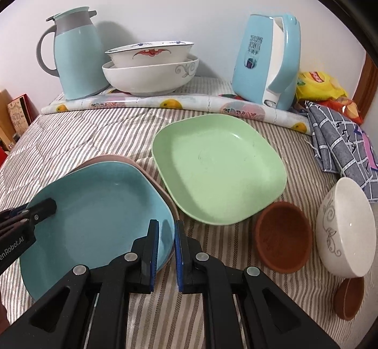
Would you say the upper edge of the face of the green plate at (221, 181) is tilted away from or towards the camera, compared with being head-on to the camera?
away from the camera

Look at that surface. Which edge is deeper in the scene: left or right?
the right edge

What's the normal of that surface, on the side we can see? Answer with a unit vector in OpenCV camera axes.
(0.07, -0.58, -0.81)

